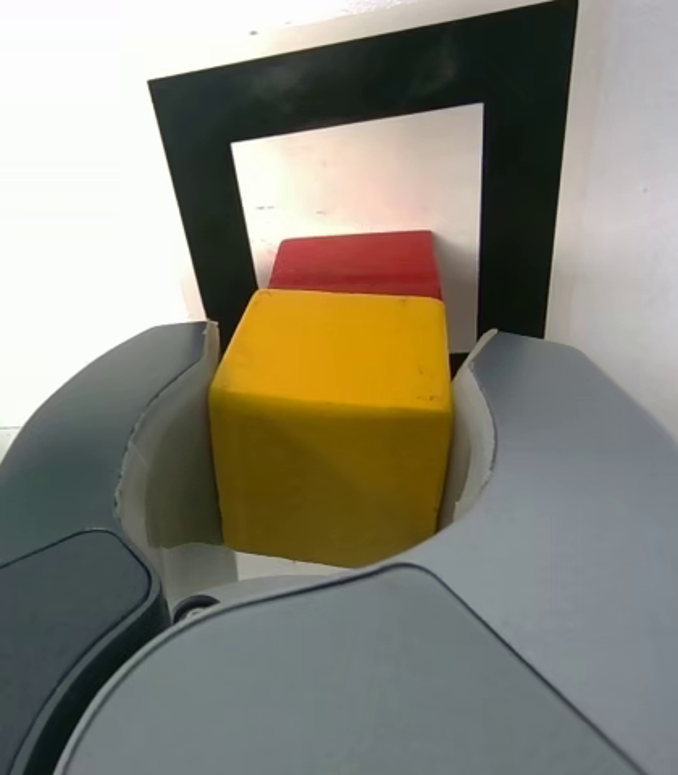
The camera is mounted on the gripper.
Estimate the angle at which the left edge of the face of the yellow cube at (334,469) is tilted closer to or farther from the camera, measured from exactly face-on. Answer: 7 deg farther
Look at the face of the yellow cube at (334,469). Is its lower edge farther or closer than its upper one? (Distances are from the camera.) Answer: Farther
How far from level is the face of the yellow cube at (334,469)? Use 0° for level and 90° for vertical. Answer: 6 deg
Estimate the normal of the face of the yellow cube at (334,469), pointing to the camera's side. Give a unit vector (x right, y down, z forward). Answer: x=-0.09, y=0.52, z=-0.85
